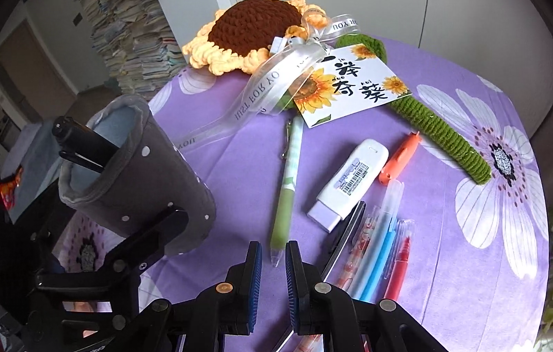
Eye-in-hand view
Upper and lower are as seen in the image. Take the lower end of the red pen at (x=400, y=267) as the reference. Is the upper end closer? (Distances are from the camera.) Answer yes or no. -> No.
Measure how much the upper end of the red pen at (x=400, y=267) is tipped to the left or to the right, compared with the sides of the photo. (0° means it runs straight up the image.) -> Right by 15°.
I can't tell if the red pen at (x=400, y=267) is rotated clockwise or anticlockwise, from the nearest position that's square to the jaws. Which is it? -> Clockwise.
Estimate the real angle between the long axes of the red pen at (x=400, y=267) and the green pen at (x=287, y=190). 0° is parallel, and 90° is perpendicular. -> 14°.
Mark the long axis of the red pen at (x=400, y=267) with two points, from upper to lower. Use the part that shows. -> (x=407, y=234) and (x=390, y=299)
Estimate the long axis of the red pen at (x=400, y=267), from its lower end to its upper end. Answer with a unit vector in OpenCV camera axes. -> (0.40, -0.81, 0.43)
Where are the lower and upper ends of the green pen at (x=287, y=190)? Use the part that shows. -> (x=274, y=266) and (x=298, y=114)
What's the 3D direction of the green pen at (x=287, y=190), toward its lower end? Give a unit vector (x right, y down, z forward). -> (-0.16, 0.86, -0.48)
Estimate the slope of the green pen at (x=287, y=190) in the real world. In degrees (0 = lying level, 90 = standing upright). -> 1°.
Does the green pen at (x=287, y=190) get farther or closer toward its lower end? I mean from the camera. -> Closer.
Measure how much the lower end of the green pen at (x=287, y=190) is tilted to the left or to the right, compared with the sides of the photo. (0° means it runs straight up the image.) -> Left by 9°.
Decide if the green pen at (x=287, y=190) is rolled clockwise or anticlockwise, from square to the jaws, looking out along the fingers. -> Clockwise.
